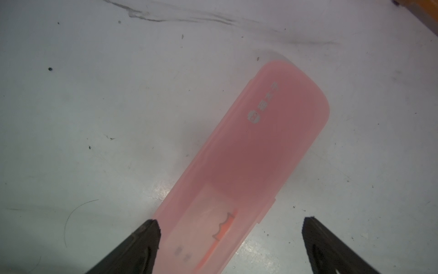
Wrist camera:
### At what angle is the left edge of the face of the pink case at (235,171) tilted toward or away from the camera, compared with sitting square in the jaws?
5° toward

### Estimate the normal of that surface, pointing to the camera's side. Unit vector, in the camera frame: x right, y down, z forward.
x=0.04, y=0.04, z=-1.00

